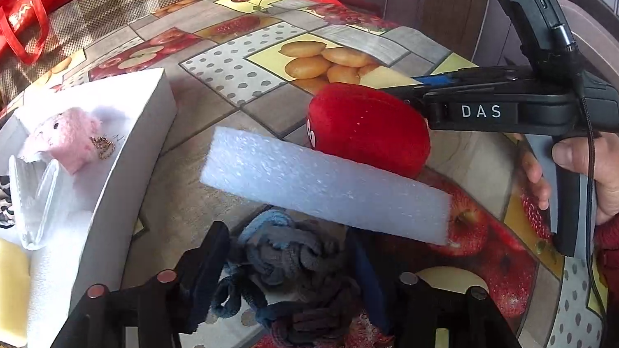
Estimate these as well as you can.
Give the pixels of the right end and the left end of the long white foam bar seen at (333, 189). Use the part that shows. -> (459, 222) and (205, 154)
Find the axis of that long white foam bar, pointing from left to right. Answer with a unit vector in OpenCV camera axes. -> [0.96, 0.26, -0.08]
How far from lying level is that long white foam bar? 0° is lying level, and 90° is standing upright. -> 2°
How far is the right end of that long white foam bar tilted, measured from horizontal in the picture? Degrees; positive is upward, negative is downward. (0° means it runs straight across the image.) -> -15
